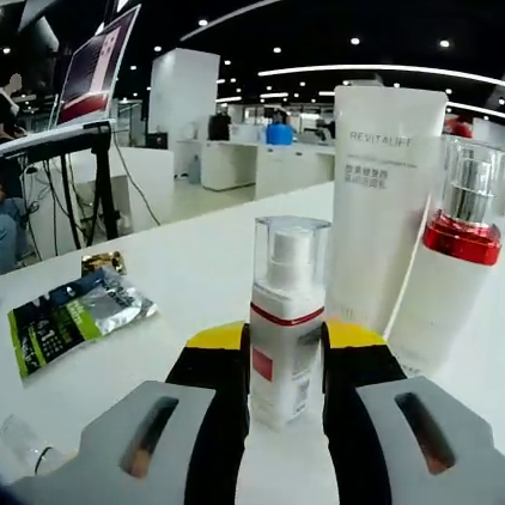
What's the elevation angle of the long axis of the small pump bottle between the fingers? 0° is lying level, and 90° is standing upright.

78 degrees.

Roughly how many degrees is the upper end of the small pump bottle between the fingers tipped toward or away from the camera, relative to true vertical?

Away from the camera by 12 degrees.

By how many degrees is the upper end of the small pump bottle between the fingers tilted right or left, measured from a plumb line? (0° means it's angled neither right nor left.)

Right by 1 degree.

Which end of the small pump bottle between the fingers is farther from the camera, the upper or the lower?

The lower end.

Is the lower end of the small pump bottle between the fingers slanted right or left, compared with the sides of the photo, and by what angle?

Left by 6 degrees.

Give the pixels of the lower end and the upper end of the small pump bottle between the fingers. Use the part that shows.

273,428 and 296,217

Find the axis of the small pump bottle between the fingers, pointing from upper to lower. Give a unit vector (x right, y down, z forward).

[-0.06, 0.96, 0.27]

